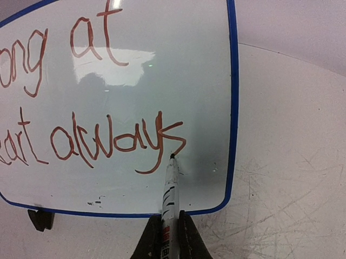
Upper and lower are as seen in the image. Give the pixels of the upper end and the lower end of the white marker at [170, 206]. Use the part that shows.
[173, 154] and [168, 258]
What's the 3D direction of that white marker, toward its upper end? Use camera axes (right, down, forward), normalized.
[0.02, -0.34, 0.94]
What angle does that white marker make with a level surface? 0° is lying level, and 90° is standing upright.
34°
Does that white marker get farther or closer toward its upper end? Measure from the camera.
farther
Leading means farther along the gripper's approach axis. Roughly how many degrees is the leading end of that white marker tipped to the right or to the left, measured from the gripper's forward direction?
2° right
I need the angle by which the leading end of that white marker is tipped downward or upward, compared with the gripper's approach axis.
6° down
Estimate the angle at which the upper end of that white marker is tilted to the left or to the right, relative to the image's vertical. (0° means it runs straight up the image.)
3° right
